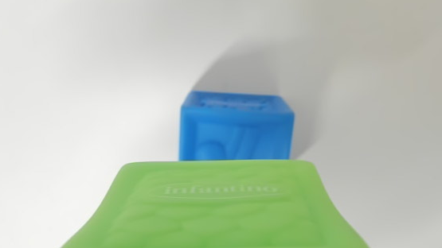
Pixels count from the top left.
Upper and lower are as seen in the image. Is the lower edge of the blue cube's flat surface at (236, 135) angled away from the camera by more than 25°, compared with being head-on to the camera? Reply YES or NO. NO
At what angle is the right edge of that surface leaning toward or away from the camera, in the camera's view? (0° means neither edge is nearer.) 2° away
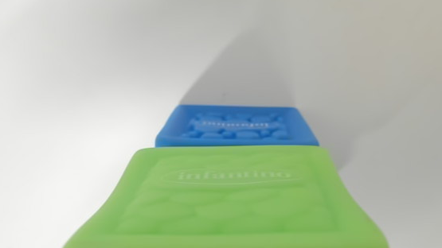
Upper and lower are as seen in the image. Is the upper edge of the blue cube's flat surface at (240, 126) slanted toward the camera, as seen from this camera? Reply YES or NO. NO
